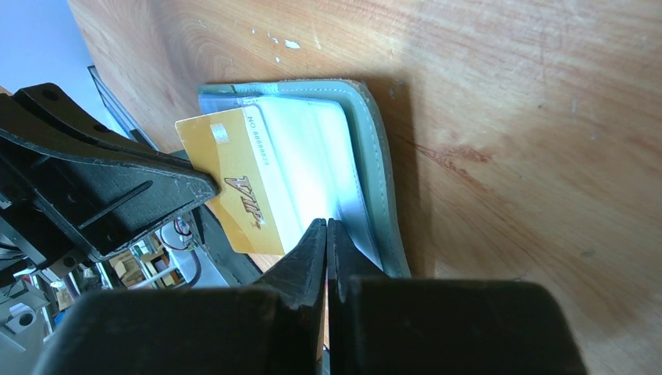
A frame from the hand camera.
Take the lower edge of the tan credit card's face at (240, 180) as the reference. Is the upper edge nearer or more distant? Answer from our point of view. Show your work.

Normal (right, down, forward): x=-0.41, y=0.52, z=-0.75
Result: Nearer

